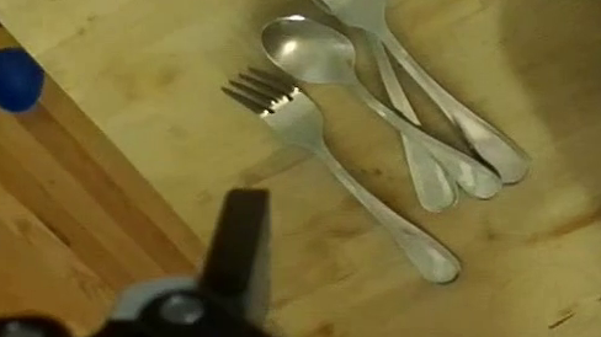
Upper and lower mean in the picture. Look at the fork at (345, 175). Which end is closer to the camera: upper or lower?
the upper end

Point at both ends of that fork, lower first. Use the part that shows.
(450, 283) and (243, 68)

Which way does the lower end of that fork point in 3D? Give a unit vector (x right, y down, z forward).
x=0.63, y=0.63, z=0.46

